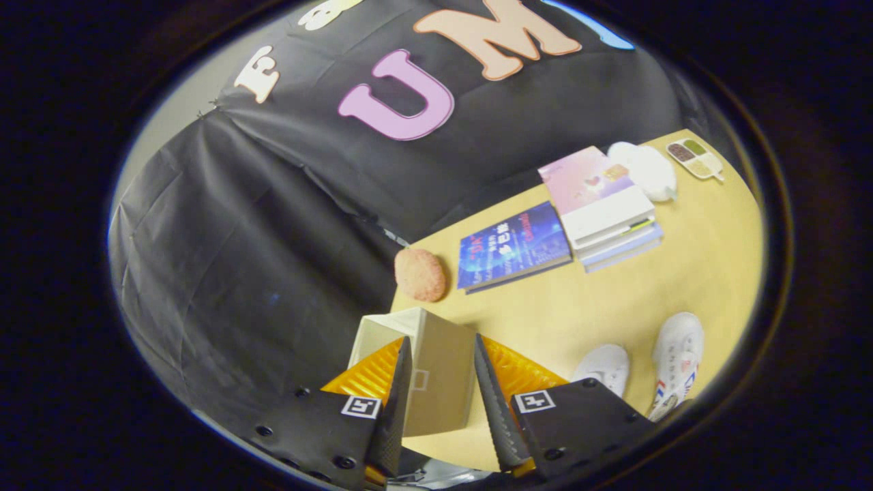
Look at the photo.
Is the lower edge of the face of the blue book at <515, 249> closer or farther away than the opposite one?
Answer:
closer
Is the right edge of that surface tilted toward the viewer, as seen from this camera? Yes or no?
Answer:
yes
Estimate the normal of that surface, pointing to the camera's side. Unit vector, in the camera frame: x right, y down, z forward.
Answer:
(-0.69, -0.53, -0.50)
